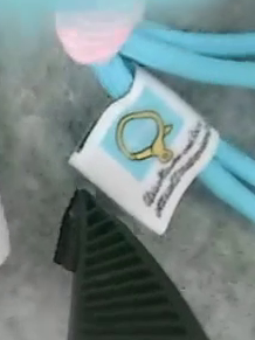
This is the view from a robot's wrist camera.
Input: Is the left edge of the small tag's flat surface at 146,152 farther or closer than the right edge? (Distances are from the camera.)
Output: closer
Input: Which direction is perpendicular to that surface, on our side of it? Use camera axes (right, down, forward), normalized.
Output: (0.35, 0.34, -0.87)
